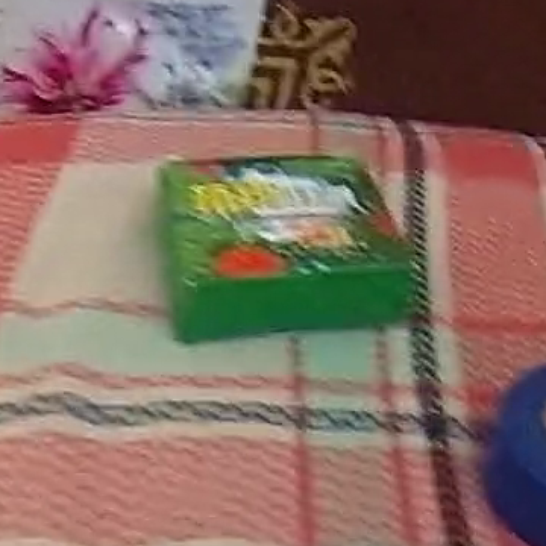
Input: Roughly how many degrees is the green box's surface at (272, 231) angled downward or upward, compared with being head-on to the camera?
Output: 57 degrees up
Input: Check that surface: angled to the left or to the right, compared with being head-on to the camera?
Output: right
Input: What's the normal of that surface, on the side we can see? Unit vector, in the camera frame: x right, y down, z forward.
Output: x=0.12, y=-0.81, z=-0.57
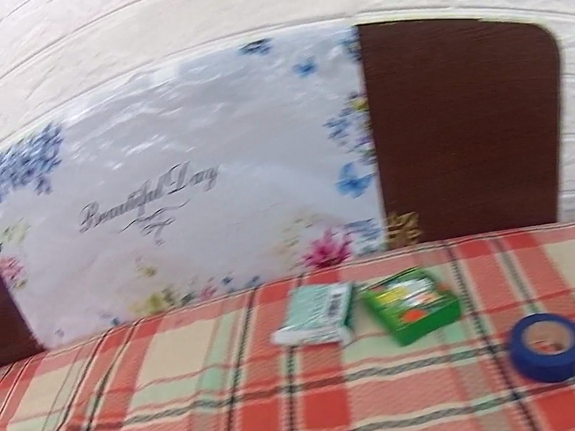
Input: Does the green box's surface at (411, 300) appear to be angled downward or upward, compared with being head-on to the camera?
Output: up
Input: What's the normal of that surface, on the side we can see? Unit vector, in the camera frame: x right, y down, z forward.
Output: x=-0.24, y=-0.88, z=-0.42
